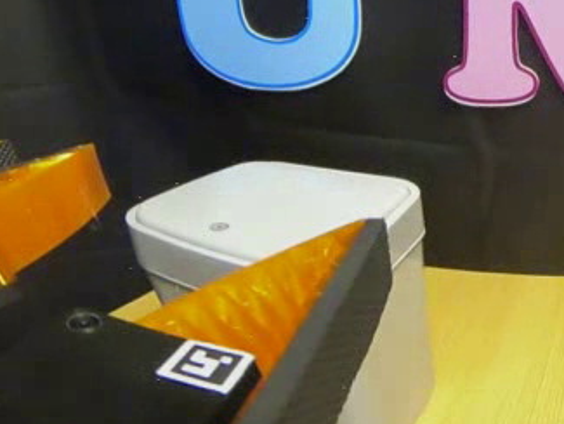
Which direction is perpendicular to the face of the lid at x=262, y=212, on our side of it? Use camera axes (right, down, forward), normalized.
(-0.12, -0.90, -0.42)
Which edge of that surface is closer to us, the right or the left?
The right edge.
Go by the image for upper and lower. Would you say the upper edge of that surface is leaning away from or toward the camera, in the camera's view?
Away from the camera.
